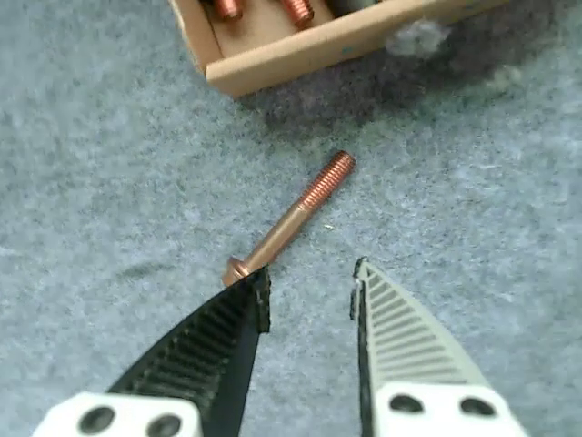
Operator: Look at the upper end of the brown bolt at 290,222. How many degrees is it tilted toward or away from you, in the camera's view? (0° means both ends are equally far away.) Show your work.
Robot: Ends: upper 351,156; lower 229,288
Axis, lower to upper (right, down, forward): [0.67, -0.73, -0.09]
Result: Toward by 6 degrees
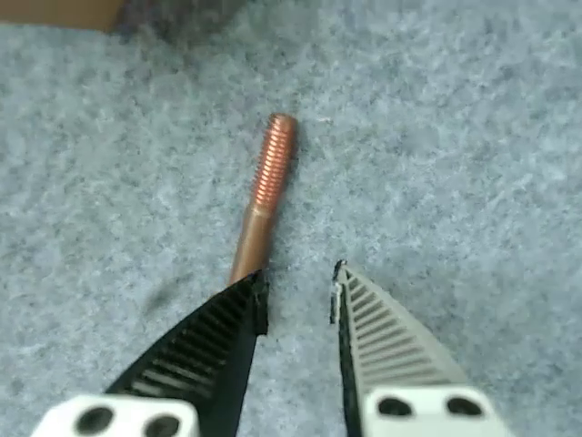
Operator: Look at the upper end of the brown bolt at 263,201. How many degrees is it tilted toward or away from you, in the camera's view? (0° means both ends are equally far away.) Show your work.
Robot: Ends: upper 284,114; lower 243,287
Axis, lower to upper (right, down, forward): [0.24, -0.89, -0.39]
Result: Toward by 23 degrees
